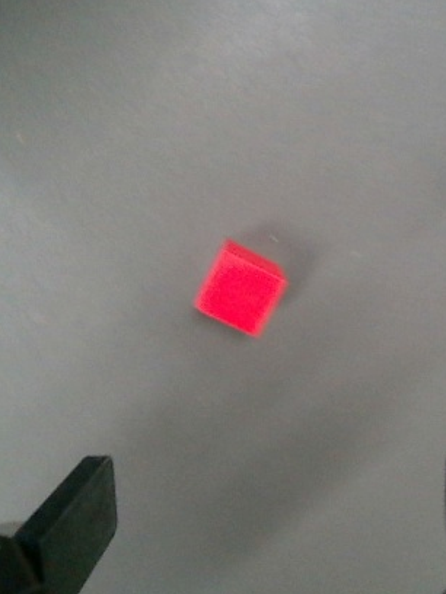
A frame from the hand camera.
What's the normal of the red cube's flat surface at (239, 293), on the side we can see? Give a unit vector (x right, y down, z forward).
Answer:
(-0.04, 0.23, -0.97)
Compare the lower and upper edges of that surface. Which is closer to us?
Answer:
upper
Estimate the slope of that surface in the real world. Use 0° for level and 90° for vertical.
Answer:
1 degree
